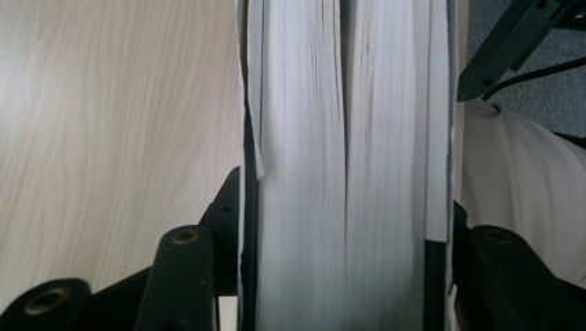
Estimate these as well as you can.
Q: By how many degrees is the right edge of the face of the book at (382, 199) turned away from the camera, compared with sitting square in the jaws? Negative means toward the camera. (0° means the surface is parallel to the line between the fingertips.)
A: -4
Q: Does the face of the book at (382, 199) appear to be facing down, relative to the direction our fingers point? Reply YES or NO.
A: NO
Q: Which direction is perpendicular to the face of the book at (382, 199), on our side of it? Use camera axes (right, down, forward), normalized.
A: (-0.06, -0.07, -1.00)
